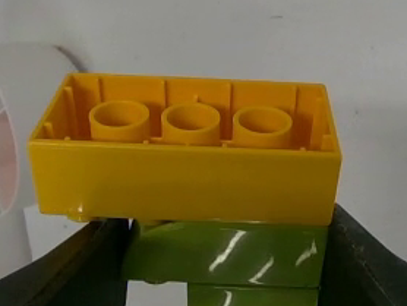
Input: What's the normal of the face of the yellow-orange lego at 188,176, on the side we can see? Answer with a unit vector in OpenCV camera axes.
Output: (-0.06, 0.54, -0.84)
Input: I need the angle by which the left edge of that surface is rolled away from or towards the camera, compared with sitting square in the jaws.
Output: 0 degrees
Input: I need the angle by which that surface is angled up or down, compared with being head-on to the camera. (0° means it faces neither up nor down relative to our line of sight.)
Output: down by 35 degrees
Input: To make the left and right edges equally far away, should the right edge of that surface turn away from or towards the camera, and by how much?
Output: turn it away from the camera by 6 degrees
